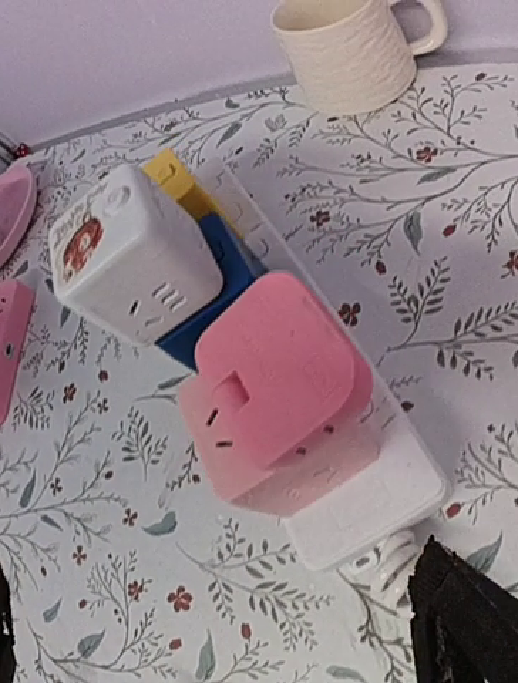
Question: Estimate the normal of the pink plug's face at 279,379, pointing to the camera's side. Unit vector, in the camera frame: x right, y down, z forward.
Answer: (-0.59, -0.28, -0.76)

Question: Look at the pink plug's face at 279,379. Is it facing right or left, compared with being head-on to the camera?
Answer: left

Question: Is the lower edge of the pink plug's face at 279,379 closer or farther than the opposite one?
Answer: closer

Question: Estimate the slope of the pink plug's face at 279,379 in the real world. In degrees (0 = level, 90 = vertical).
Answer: 11 degrees

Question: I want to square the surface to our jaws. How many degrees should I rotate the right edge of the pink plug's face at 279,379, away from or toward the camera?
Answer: turn it away from the camera by 41 degrees

